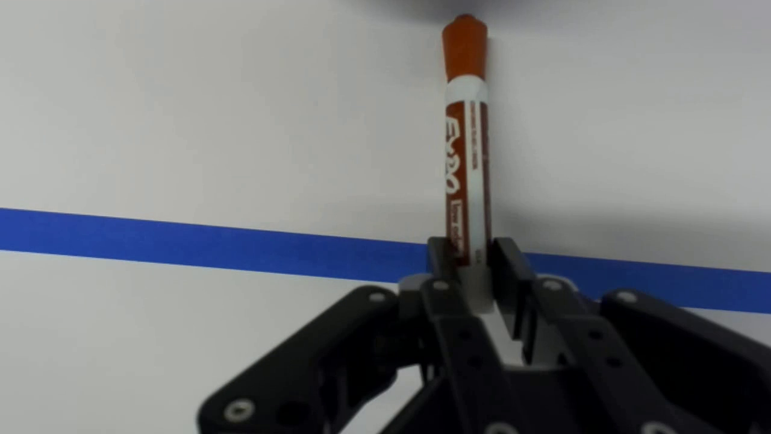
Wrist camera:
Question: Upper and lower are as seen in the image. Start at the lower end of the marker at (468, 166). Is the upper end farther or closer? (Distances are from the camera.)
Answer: farther

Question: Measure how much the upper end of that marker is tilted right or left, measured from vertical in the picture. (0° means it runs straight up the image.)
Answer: left by 2 degrees

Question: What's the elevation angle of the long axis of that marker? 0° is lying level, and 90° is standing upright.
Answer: 29 degrees

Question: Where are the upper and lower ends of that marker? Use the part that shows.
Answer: (463, 14) and (473, 308)

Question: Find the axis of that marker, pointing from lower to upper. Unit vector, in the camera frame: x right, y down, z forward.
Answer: x=0.00, y=-0.99, z=0.17

